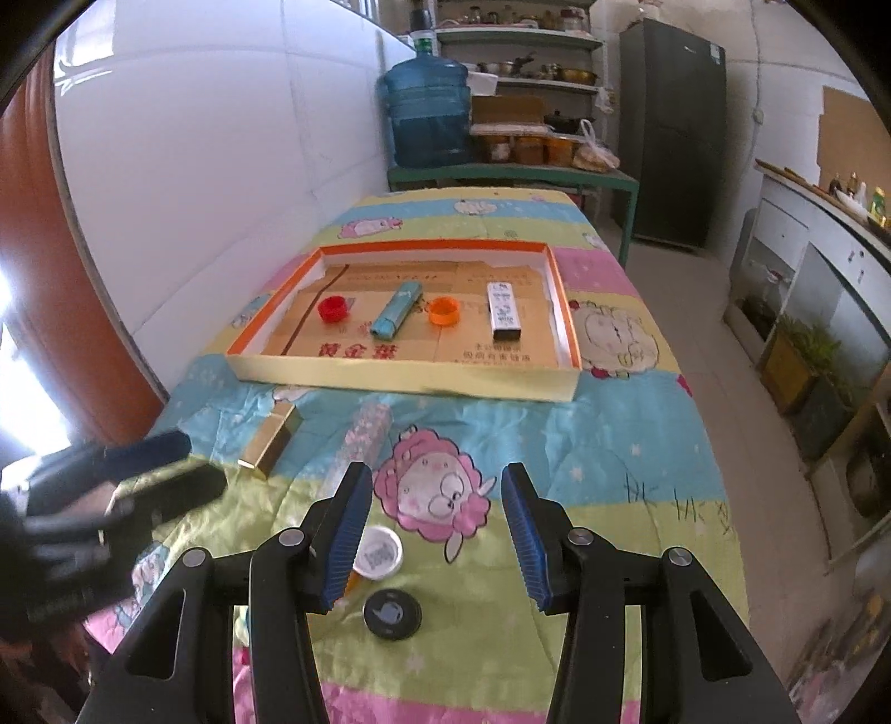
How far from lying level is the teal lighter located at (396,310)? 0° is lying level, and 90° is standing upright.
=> 4°
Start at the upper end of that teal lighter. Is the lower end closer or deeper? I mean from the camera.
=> closer
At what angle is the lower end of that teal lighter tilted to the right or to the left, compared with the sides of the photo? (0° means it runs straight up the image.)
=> 34° left
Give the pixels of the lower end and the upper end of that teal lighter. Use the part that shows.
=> (376,340) and (417,280)
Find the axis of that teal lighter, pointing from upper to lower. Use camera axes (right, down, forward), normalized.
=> x=-0.32, y=0.70, z=-0.64
